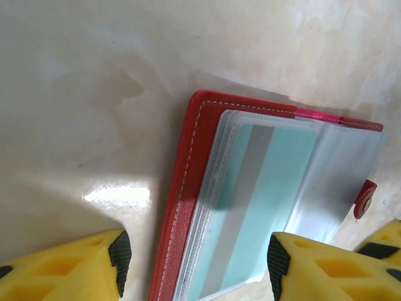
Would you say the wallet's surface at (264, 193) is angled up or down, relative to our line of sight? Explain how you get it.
Normal (right, down, forward): [0.55, 0.35, -0.76]
Result: down
